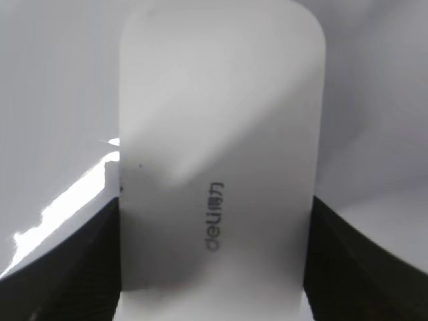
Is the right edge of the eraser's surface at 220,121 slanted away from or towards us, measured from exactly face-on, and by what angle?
2 degrees away
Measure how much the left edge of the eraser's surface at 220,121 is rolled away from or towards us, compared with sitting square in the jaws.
0 degrees
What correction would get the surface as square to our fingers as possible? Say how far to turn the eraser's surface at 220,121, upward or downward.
Turn it 18 degrees down
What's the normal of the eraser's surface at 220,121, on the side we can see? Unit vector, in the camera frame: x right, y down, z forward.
x=0.02, y=0.15, z=-0.99
